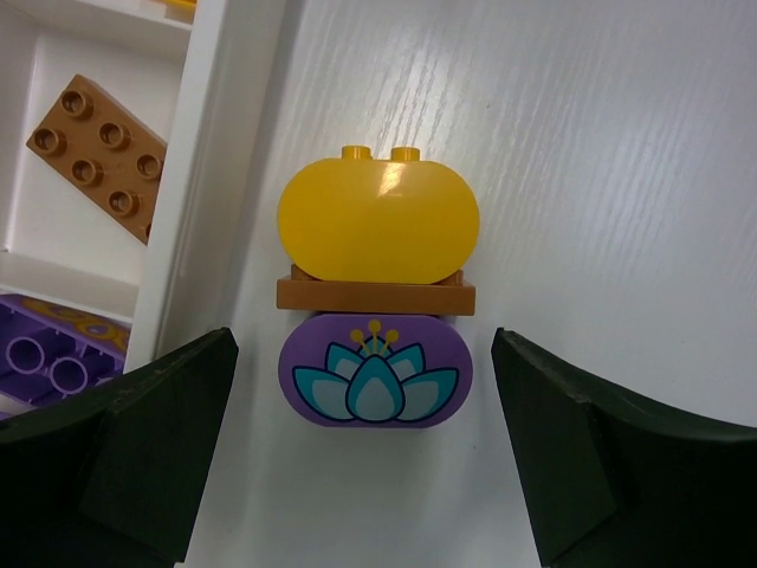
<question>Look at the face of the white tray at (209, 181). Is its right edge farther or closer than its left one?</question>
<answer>farther</answer>
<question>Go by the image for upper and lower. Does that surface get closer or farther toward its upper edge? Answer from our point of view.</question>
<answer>closer</answer>
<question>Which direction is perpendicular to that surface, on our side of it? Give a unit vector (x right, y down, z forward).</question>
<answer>(0.97, 0.24, 0.08)</answer>
